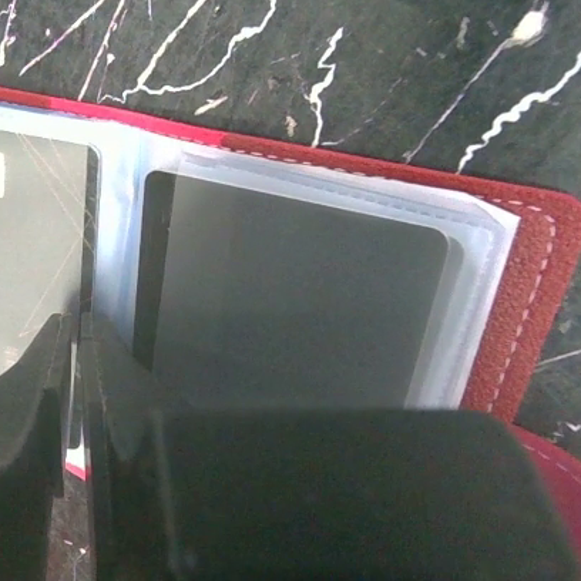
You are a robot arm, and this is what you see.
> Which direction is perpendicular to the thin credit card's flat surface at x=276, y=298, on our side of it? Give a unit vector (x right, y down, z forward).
x=-0.28, y=0.31, z=-0.91
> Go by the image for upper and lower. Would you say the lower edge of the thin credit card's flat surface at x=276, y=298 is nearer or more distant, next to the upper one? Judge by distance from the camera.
more distant
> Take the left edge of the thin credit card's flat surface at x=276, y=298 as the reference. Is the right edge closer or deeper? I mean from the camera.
closer
